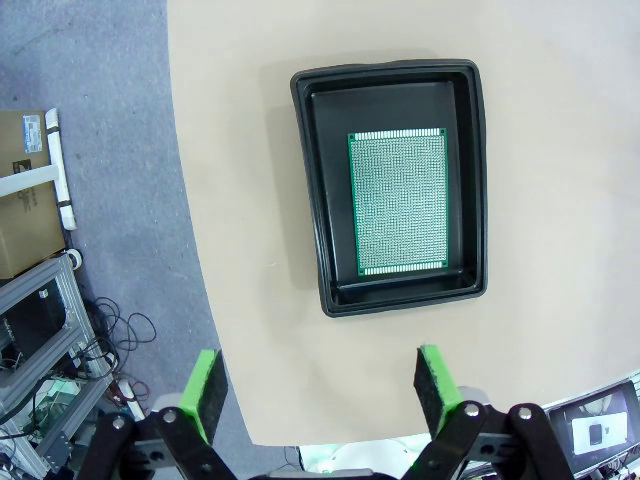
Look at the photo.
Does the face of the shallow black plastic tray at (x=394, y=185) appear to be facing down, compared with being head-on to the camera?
yes
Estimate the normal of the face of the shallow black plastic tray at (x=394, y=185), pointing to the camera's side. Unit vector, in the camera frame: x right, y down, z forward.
x=-0.02, y=0.31, z=-0.95
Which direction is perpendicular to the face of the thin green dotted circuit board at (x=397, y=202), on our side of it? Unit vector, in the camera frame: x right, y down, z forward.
x=-0.03, y=0.31, z=-0.95
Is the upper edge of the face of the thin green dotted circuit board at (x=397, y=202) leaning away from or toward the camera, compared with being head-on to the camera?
toward the camera
